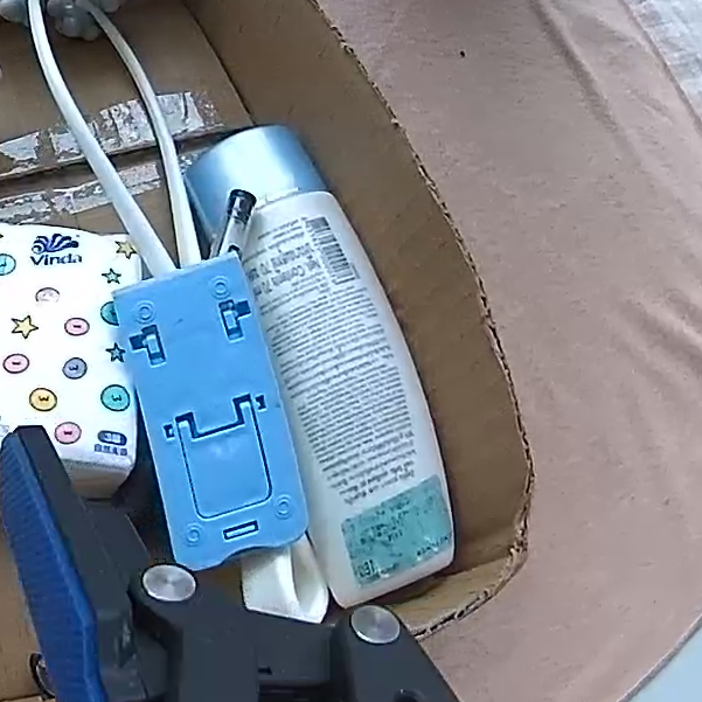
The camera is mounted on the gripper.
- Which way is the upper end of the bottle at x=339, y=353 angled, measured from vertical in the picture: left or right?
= Left
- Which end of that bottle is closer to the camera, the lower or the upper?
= Lower
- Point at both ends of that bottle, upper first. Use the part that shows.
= x=252, y=125 and x=394, y=590
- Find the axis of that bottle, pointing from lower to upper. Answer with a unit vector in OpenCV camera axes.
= x=-0.33, y=-0.91, z=0.25
